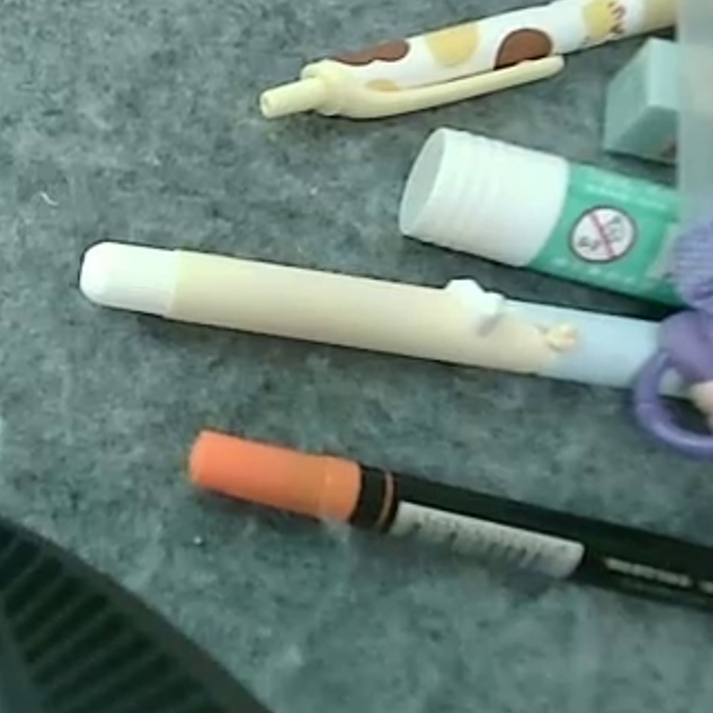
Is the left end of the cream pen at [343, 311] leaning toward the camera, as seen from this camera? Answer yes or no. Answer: Yes.
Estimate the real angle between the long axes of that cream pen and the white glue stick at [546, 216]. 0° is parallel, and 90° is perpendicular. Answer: 10 deg.
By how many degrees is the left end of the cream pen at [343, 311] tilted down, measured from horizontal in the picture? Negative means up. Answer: -9
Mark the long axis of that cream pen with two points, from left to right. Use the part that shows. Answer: [81, 271] and [653, 359]
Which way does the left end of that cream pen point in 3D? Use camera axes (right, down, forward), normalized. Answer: (-0.95, -0.16, -0.27)
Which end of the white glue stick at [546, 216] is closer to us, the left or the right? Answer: Left.
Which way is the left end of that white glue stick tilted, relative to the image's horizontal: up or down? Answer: Up.
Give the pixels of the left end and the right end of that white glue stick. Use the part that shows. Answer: [409, 175] and [698, 262]
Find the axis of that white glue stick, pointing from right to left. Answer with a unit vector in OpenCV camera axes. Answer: (-0.93, -0.32, -0.20)
